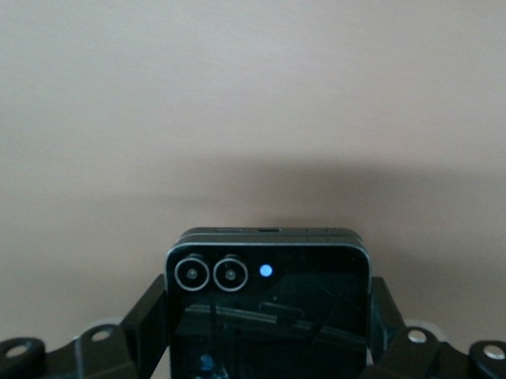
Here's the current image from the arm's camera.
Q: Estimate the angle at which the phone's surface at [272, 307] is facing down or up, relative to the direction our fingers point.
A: down by 2°
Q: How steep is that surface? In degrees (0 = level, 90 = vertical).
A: 1°
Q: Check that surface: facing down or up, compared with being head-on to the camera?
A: down
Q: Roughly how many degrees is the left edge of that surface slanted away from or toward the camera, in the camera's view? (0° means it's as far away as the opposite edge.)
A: away from the camera by 2°
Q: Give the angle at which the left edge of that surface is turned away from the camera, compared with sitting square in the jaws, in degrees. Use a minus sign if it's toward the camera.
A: -1
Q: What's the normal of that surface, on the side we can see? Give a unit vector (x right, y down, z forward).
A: (-0.09, 0.24, -0.97)
